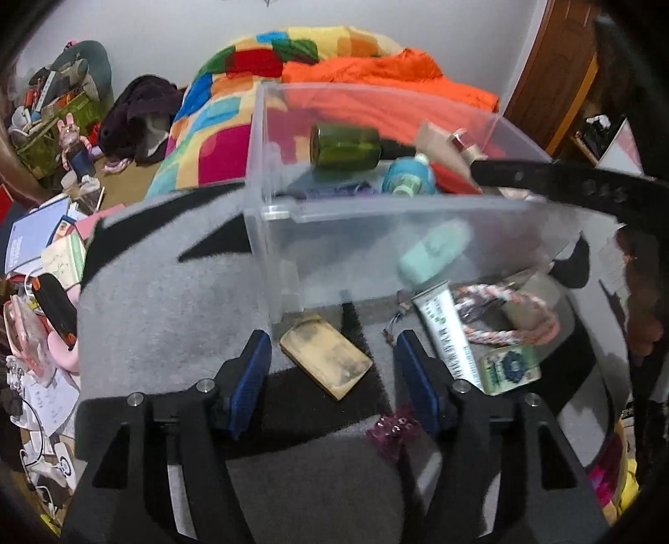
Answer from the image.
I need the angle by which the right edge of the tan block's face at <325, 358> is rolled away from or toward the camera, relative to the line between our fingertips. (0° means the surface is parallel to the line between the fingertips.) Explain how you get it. Normal (right, down, forward): (0.14, -0.50, -0.86)
Line between the fingertips: (1.00, 0.01, 0.01)
Result: 7° away from the camera
